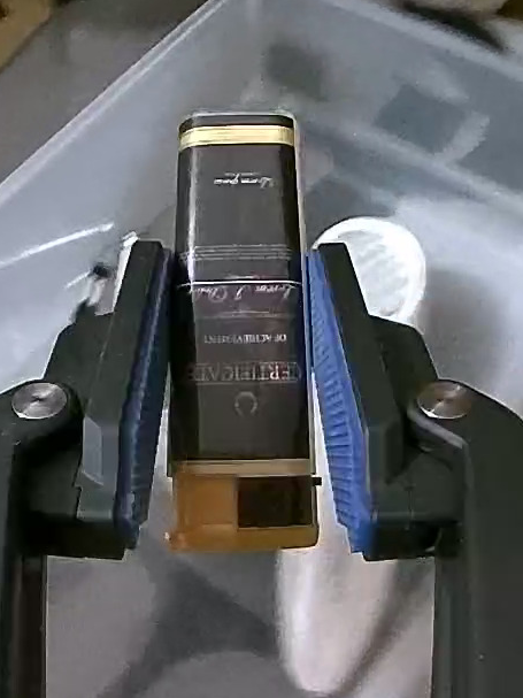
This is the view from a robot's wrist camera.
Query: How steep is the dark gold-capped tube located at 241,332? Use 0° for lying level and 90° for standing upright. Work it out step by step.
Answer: Ends: upper 233,112; lower 249,550
Axis, lower to upper (right, down, forward): [-0.05, -0.97, 0.24]
Up: [0.02, -0.43, -0.90]
Result: 12°
